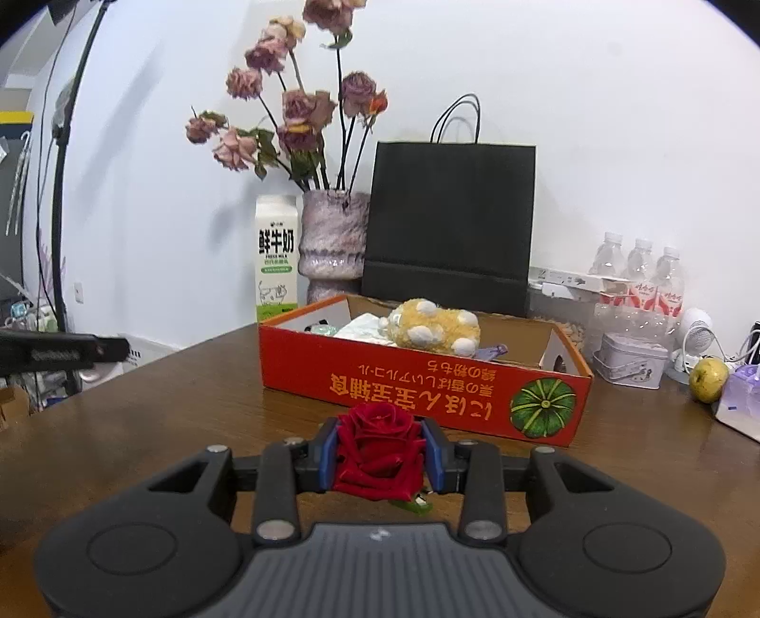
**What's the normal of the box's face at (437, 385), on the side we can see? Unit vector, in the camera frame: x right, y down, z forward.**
x=-0.32, y=0.21, z=-0.92

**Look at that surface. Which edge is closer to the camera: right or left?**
Right.

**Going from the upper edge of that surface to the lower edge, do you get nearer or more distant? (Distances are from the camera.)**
More distant.

